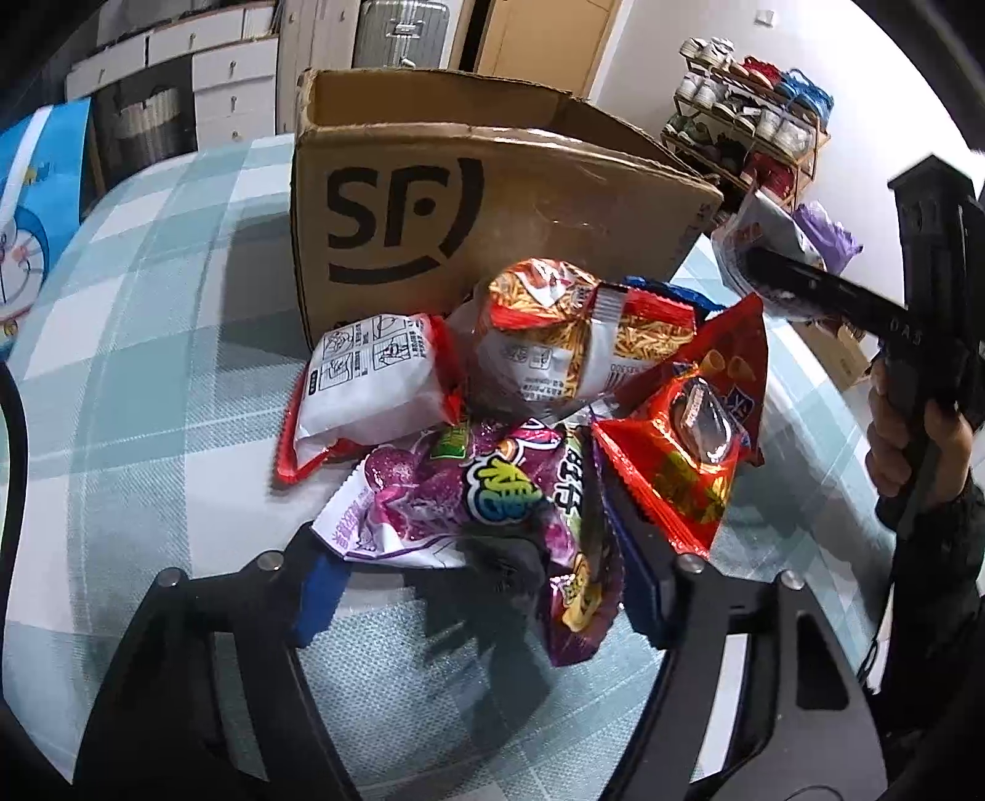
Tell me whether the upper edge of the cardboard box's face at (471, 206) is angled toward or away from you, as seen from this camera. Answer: Toward me
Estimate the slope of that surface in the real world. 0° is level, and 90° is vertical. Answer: 90 degrees
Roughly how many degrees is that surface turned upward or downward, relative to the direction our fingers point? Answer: Downward by 41 degrees
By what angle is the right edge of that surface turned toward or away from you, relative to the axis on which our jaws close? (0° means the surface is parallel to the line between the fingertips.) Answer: Away from me by 20 degrees
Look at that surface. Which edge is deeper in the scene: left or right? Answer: The right edge
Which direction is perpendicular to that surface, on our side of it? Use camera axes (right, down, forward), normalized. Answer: (0.36, 0.81, -0.47)
